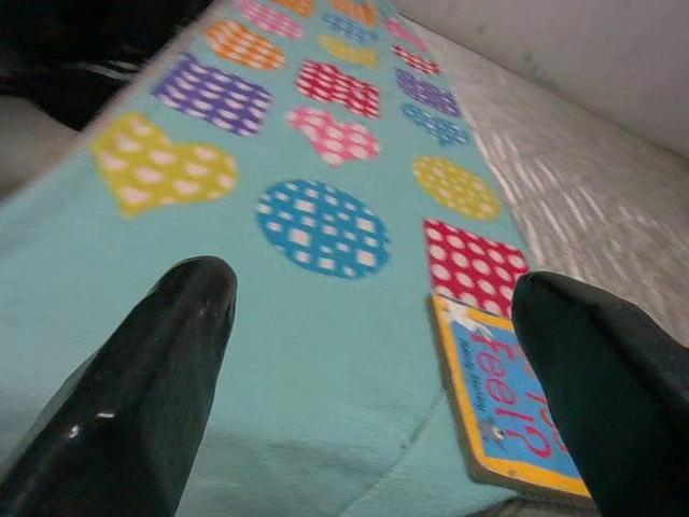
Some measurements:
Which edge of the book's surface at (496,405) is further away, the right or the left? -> Right
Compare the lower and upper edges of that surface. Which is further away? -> Upper
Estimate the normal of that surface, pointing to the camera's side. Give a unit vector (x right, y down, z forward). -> x=0.43, y=-0.73, z=-0.53
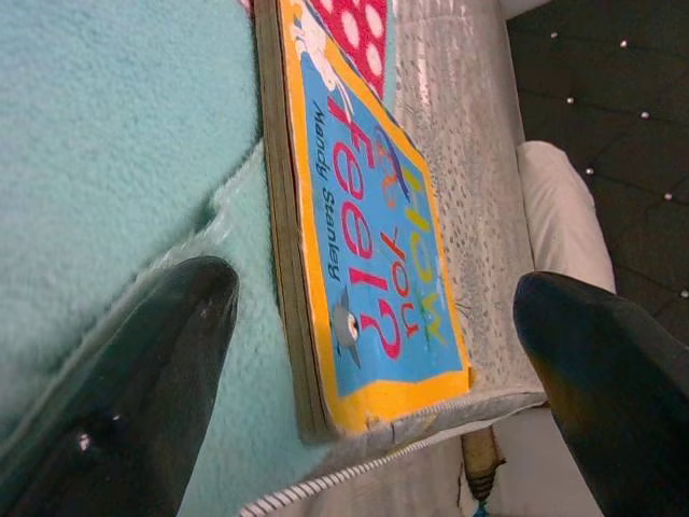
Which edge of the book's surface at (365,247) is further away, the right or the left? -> Right
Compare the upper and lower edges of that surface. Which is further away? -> Upper
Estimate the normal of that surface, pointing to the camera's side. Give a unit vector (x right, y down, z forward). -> x=0.89, y=-0.21, z=-0.40
